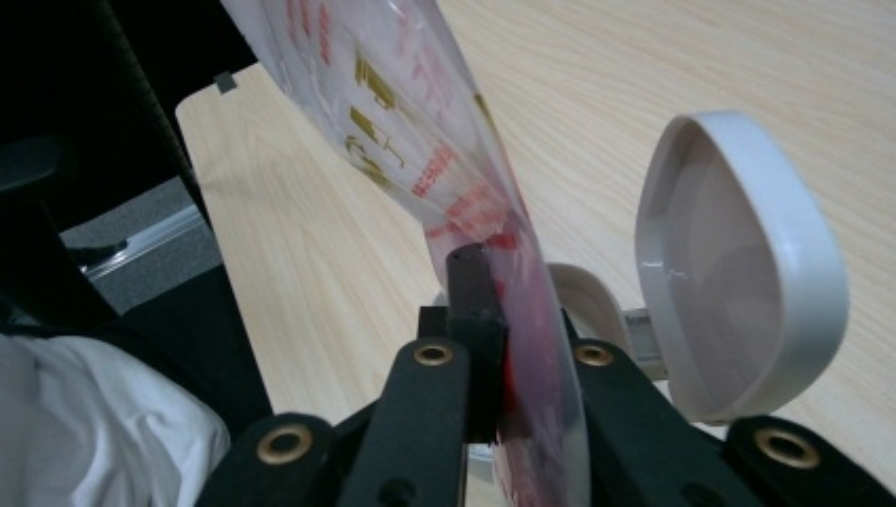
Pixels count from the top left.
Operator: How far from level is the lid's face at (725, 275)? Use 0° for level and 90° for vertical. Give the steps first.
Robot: Normal (right, down, forward): (-0.99, 0.08, 0.11)
Up: (-0.19, -0.58, -0.79)
Result: 87°
